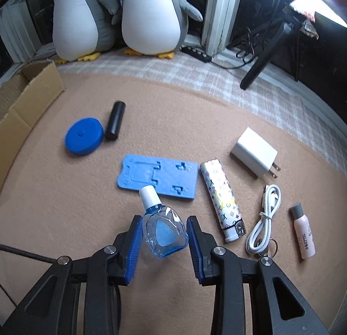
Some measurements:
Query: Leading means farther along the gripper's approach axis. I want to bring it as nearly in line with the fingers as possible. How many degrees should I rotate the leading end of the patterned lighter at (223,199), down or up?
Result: turn it down by 56 degrees
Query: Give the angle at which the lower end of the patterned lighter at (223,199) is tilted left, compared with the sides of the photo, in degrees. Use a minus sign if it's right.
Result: -19
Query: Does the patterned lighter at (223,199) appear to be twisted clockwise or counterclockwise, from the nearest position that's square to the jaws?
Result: counterclockwise
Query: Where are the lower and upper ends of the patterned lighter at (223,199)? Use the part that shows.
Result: (236,240) and (208,160)
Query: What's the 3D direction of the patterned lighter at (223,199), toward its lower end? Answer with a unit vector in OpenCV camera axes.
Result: (0.29, 0.89, -0.36)
